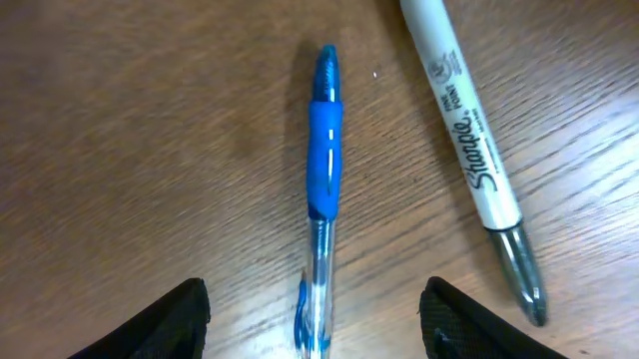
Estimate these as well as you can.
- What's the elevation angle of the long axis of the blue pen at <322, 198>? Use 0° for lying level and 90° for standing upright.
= 3 degrees
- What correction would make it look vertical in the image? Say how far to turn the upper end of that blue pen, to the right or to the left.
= turn it 3 degrees to the left
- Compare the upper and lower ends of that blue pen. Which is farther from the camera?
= the lower end
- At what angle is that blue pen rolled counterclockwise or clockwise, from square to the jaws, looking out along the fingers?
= 2 degrees clockwise
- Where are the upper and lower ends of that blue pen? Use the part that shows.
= <330, 45> and <314, 358>
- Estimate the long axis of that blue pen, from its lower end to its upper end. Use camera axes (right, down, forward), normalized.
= x=0.04, y=-0.92, z=-0.39
